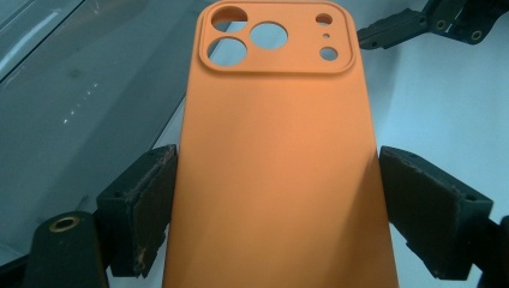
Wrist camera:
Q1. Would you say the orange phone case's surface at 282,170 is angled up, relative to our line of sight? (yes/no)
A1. Yes.

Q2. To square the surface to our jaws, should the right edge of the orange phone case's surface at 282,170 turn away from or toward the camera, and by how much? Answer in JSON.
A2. {"turn": "none", "degrees": 0}

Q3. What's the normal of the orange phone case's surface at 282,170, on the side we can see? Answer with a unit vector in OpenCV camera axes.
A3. [0.00, -0.34, -0.94]

